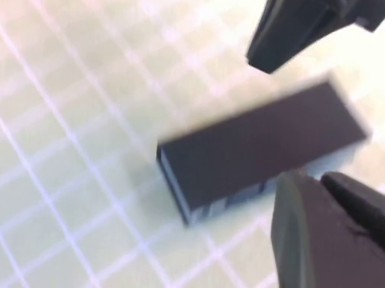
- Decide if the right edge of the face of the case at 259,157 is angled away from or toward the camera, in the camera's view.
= away from the camera
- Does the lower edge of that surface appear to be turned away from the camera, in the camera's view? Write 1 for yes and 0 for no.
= 0
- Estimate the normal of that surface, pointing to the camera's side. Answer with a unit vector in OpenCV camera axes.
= x=0.08, y=-0.31, z=-0.95
